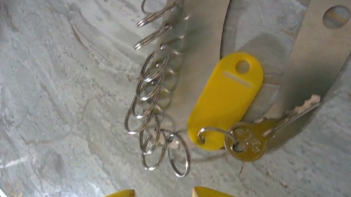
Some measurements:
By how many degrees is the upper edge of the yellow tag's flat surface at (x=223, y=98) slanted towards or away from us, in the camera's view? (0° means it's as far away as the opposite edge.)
1 deg away
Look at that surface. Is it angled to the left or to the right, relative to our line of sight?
left
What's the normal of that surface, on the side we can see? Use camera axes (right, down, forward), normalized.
[-0.40, -0.02, -0.92]
